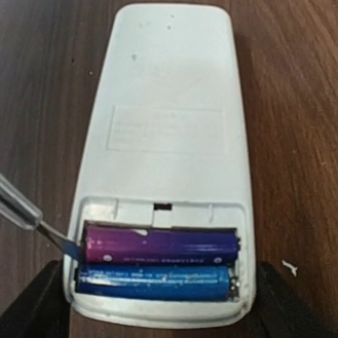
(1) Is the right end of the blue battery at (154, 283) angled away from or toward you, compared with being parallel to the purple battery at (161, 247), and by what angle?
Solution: 0 deg.
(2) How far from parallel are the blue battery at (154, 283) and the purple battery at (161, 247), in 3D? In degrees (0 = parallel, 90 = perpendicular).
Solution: 2 deg.
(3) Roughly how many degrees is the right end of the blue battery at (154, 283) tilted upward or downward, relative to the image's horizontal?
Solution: 1 deg down.
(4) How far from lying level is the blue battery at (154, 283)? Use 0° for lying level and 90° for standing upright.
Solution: 36 deg.
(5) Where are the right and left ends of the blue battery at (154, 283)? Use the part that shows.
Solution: (232, 282) and (77, 278)
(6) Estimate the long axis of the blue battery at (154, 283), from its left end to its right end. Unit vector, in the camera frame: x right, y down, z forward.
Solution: x=1.00, y=0.01, z=0.02
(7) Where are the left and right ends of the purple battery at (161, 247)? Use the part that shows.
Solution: (84, 241) and (238, 248)
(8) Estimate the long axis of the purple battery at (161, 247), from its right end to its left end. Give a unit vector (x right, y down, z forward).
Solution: x=-1.00, y=-0.04, z=0.00
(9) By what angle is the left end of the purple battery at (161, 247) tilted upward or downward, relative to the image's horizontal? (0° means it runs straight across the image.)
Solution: 2 deg up.
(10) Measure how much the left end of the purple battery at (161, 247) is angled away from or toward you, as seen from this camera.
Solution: 0 deg.
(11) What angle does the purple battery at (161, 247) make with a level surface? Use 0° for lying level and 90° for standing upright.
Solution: 36 deg.
